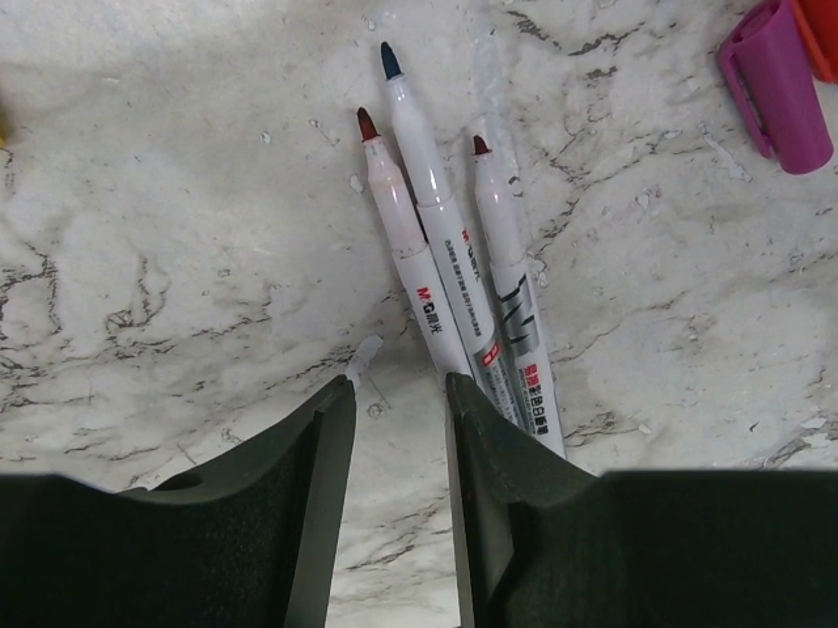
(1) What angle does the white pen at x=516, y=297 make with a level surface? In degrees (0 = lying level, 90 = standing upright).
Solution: 3°
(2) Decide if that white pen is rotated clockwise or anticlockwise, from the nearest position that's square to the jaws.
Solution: anticlockwise
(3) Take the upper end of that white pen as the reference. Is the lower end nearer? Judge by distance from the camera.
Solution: no
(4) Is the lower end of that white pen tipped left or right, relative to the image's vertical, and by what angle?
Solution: right by 13°
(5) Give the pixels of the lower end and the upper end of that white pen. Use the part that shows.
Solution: x=551, y=458 and x=479, y=135
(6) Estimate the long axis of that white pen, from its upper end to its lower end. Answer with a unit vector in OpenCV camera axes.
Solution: (0.28, 0.84, 0.47)
